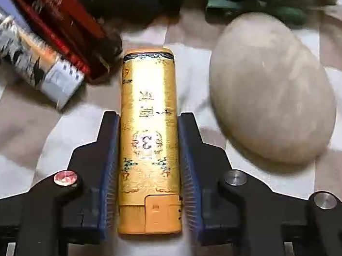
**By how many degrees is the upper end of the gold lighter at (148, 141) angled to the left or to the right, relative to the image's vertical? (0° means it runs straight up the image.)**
1° left.

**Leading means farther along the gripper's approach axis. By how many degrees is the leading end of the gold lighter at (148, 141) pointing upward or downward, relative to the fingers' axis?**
47° up.

